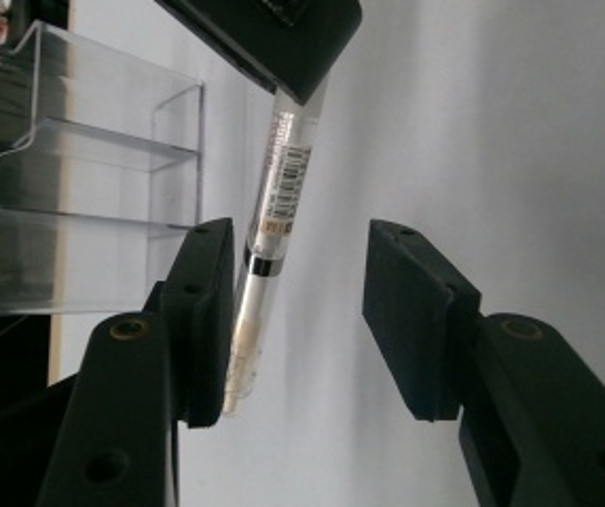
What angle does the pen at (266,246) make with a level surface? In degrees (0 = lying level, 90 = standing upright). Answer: 9 degrees
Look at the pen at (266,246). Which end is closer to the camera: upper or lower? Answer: the upper end
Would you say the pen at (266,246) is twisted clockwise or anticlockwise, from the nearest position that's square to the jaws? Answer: clockwise
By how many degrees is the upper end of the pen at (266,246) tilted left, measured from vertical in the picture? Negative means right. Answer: -12
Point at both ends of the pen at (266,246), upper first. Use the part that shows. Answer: (303,76) and (230,415)
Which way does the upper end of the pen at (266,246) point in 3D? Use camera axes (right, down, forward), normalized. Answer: (0.23, -0.91, -0.35)
